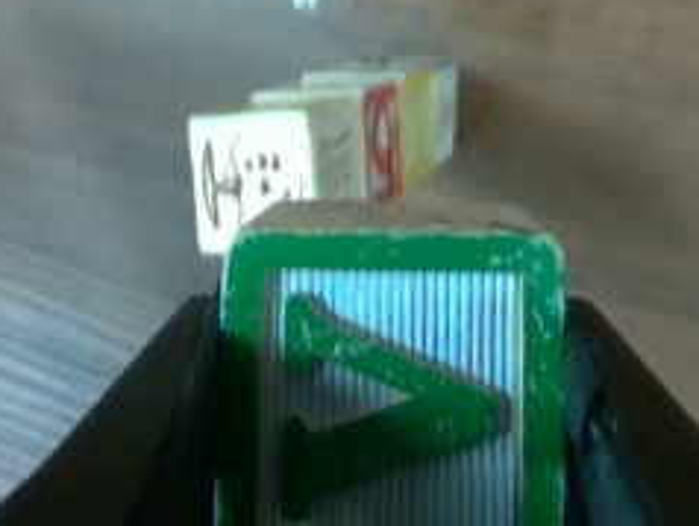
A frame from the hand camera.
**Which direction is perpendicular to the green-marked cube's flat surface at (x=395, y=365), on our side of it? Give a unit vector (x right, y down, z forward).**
[-0.07, 0.17, -0.98]

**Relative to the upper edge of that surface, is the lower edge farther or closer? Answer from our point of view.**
Farther

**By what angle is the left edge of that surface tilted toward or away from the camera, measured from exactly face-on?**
1 degree away

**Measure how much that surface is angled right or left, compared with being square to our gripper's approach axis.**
1 degree left

